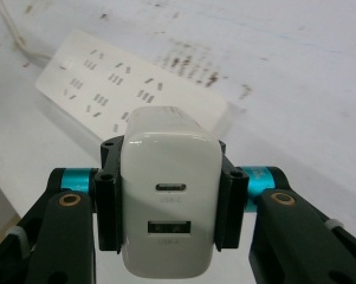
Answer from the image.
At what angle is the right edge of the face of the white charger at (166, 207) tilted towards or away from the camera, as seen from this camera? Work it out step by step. Normal (right, down, forward): [0.15, 0.25, -0.96]
Result: Away by 6 degrees
